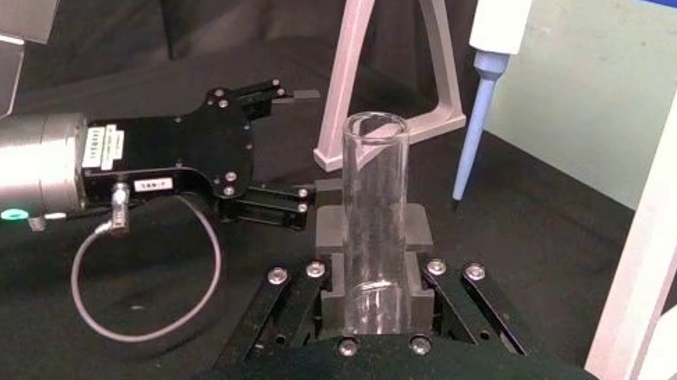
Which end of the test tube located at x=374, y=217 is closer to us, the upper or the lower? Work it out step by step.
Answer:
Ends: upper x=373, y=112; lower x=375, y=335
Axis, lower to upper (right, down, forward): x=-0.02, y=-0.91, z=-0.40
Result: Upper.
